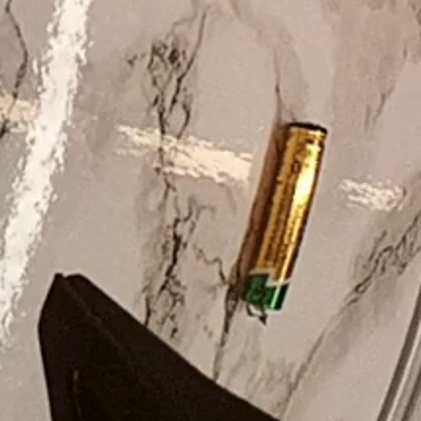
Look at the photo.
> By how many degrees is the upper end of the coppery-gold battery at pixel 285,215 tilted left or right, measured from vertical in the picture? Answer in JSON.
{"direction": "right", "degrees": 14}
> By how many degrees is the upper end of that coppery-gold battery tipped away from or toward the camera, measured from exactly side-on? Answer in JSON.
{"direction": "away", "degrees": 1}
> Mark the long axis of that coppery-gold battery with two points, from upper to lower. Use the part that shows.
305,123 and 259,307
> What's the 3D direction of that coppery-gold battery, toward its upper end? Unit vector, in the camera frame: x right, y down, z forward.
[0.24, -0.97, 0.00]
